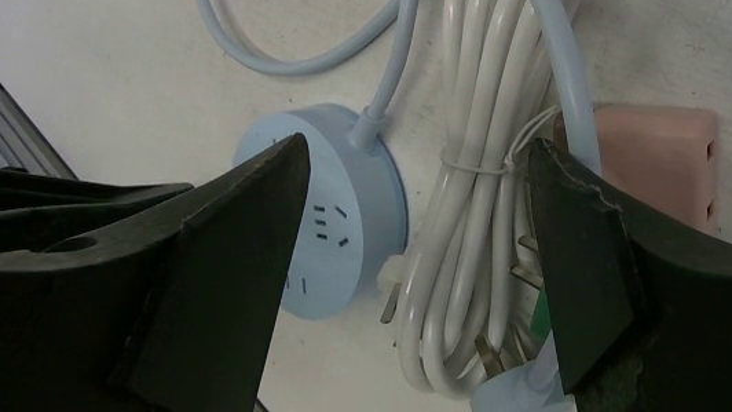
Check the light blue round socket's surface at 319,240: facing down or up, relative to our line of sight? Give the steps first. Normal (right, down, forward): x=-0.69, y=0.25, z=-0.68
Result: Down.
